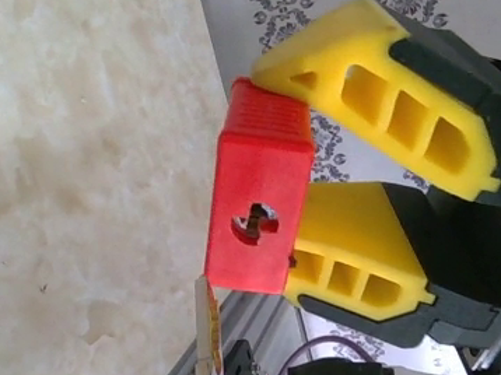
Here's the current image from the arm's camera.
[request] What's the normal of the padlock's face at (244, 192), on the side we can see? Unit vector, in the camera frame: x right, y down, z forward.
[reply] [-0.04, 0.43, -0.90]
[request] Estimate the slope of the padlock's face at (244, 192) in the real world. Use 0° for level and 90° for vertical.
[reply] 80°
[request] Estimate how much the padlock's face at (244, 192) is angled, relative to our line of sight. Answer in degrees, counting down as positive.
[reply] 26
